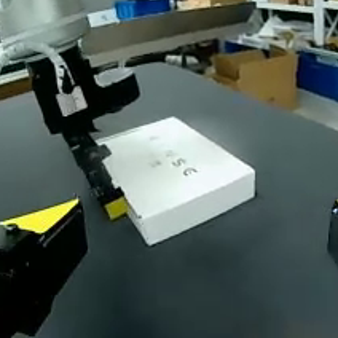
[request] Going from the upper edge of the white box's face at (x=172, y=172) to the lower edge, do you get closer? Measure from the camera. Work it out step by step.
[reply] Normal (right, down, forward): x=-0.16, y=-0.84, z=-0.52
Result: yes
